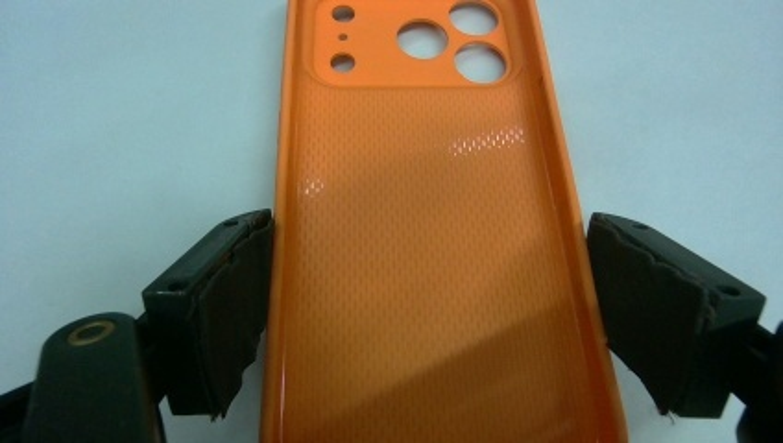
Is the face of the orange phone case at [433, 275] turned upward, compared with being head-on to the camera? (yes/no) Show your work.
Normal (right, down, forward): (0.01, -0.33, -0.94)
Result: yes
